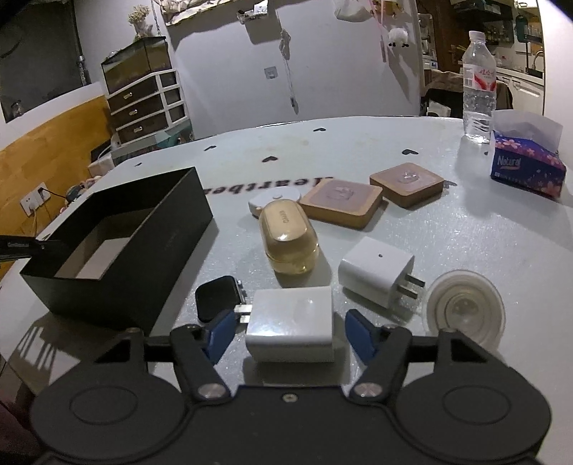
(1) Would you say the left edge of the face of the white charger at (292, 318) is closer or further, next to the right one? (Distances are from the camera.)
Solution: further
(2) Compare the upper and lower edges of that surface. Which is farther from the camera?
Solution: upper
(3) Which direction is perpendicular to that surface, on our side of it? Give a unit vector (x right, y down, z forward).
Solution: x=-0.19, y=-0.79, z=-0.58
